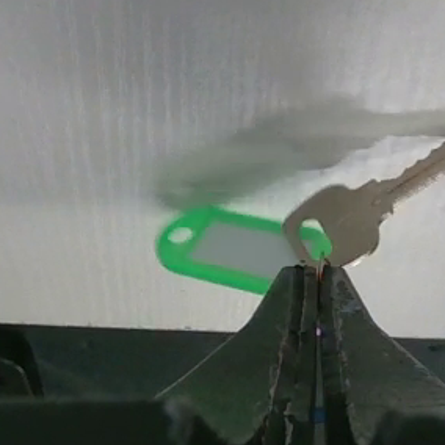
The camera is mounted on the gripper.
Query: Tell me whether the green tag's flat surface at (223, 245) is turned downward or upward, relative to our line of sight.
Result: Down.
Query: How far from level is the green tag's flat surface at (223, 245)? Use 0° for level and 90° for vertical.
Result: 3°.
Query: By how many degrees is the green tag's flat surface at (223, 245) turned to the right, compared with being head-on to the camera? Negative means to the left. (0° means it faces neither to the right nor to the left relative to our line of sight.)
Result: -7
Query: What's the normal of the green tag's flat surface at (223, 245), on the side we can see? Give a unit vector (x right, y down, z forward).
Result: [-0.09, 0.73, -0.68]
